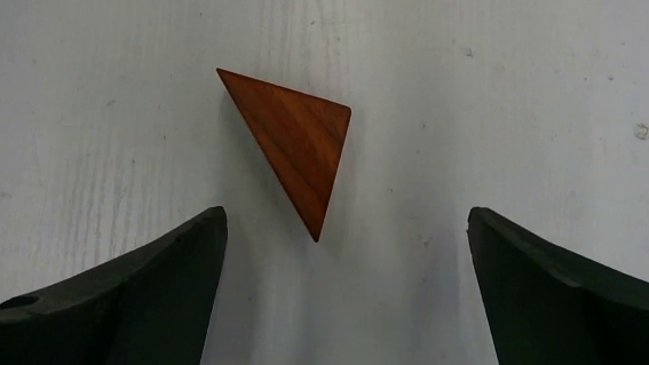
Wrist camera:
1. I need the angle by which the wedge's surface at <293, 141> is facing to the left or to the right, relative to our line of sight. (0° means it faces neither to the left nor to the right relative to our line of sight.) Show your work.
Normal (right, down, forward): [0.09, 0.00, -1.00]
Result: right by 1°
